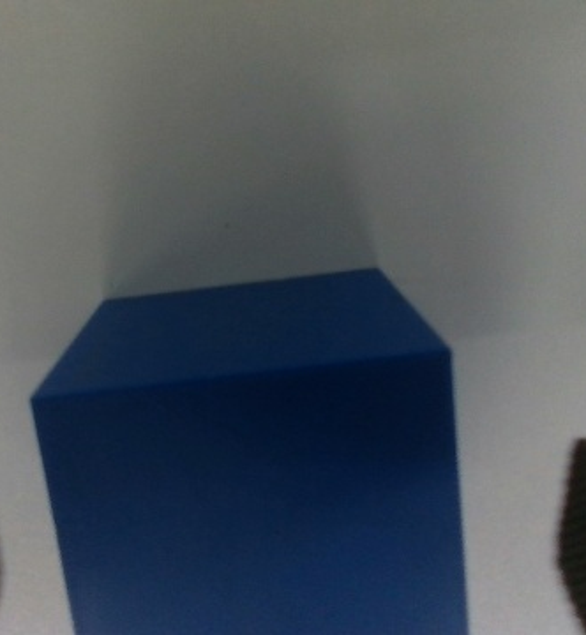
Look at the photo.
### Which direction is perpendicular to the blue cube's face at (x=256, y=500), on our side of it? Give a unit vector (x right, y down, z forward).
x=0.05, y=0.22, z=-0.97

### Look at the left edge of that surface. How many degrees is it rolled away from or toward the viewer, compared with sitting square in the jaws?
0°

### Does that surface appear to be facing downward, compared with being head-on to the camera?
yes

